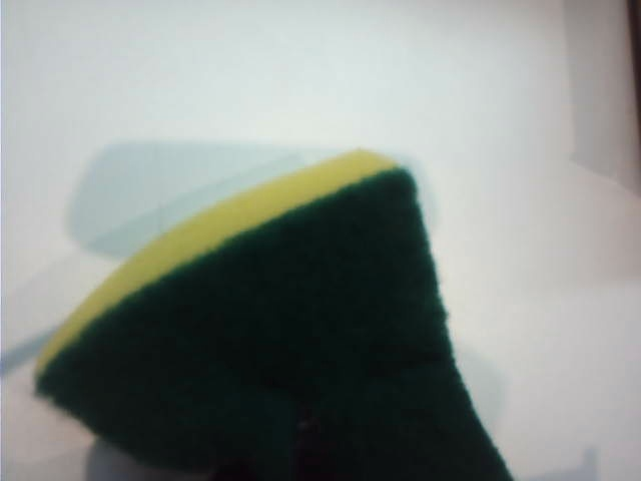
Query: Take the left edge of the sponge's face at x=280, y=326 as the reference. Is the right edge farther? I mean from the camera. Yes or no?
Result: Yes
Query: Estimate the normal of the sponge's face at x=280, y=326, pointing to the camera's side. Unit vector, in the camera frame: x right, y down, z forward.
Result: [0.31, 0.06, -0.95]
